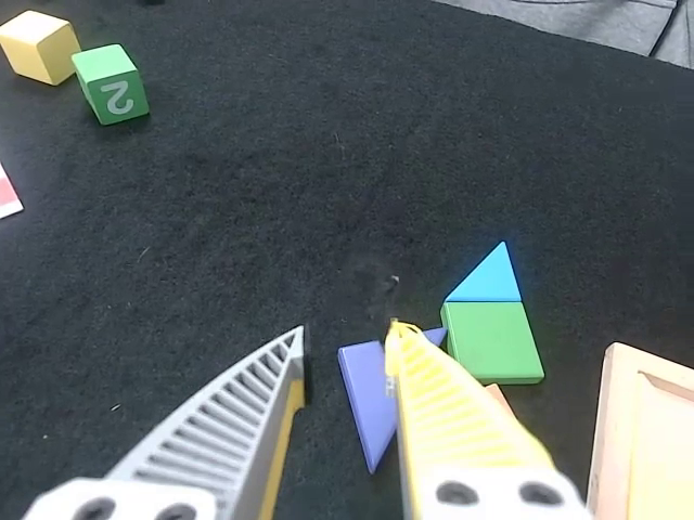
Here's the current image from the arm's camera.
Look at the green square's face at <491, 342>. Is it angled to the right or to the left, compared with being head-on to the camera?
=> Right.
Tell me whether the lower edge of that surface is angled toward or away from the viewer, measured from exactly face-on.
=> Toward.
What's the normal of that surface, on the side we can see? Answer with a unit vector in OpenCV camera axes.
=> (0.09, -0.57, -0.82)
